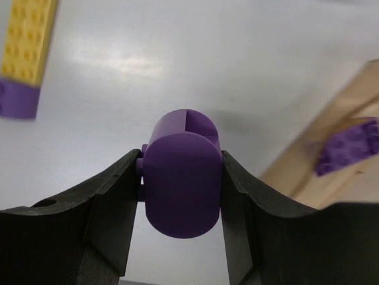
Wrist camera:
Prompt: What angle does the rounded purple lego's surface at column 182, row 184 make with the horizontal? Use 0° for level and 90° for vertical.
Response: 10°

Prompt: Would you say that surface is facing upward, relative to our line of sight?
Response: Nope

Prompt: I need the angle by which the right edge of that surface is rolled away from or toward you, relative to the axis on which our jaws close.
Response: 4° toward

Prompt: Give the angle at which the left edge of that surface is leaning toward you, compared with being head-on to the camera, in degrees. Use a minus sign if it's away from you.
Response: -7

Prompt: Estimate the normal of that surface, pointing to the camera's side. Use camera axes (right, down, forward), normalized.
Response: x=-0.08, y=0.37, z=-0.92

